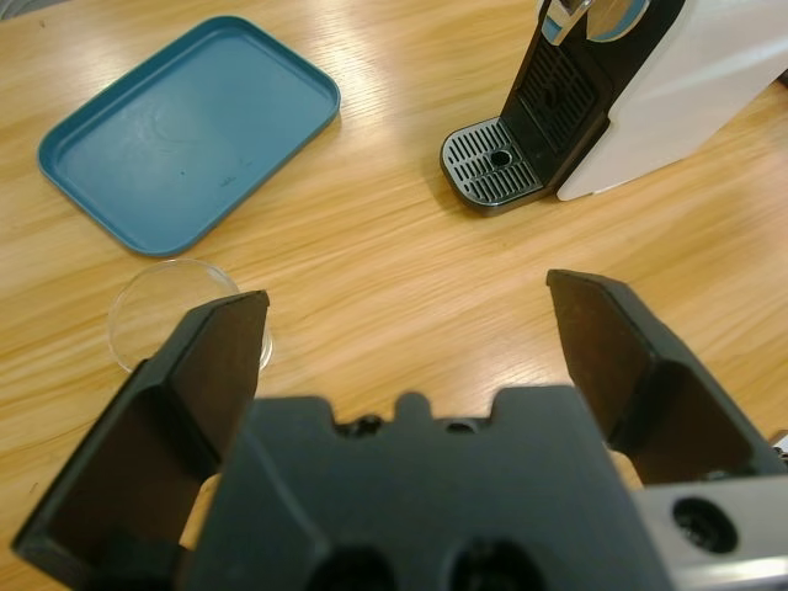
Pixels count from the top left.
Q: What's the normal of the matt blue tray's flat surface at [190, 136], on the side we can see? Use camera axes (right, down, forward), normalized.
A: [0.10, -0.32, -0.94]
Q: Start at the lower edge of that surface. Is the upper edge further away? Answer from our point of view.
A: Yes.
